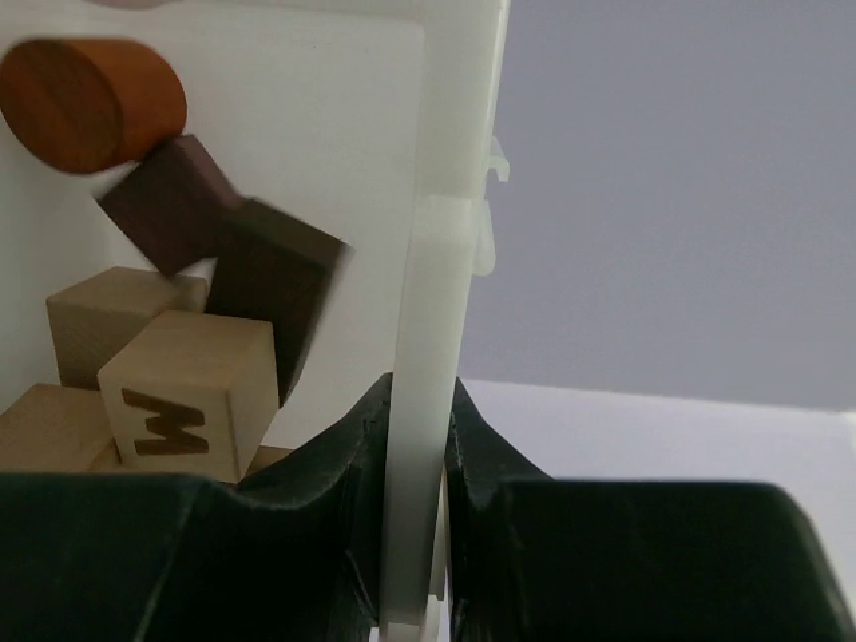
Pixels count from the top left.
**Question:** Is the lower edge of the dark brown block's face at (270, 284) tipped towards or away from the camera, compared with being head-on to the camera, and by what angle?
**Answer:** 16 deg away.

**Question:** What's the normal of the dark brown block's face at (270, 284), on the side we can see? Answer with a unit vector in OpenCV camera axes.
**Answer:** [-0.06, 0.32, -0.94]

